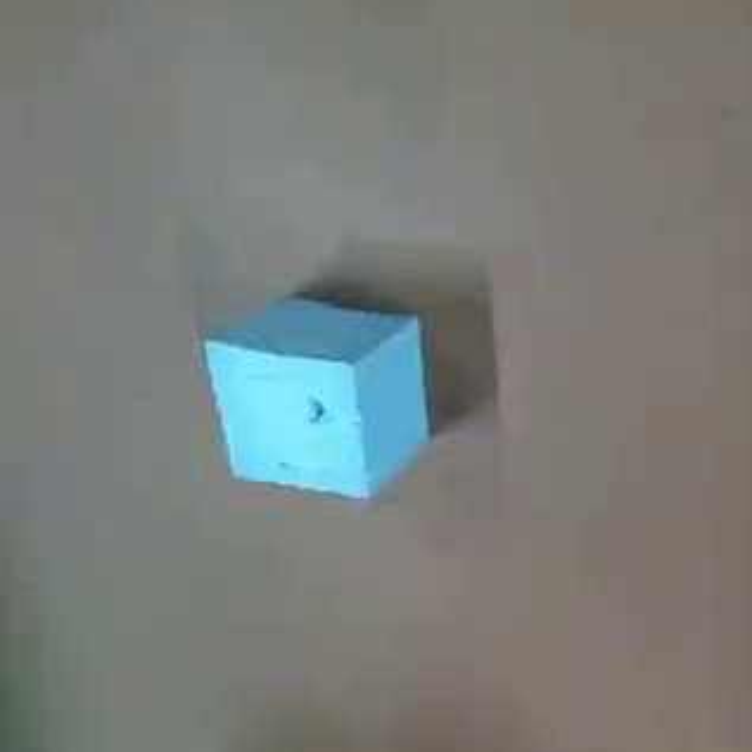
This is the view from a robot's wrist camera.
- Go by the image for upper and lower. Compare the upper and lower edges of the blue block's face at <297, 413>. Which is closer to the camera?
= The upper edge.
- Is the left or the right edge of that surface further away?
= The left edge.
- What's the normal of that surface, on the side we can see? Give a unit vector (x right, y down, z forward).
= [-0.45, 0.38, -0.81]
